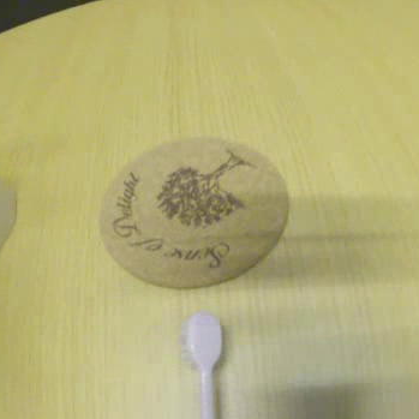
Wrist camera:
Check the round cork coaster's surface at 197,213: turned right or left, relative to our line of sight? left
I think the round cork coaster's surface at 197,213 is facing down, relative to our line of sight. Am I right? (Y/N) N
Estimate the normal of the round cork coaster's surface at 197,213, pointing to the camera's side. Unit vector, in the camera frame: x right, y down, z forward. x=-0.11, y=-0.62, z=-0.78
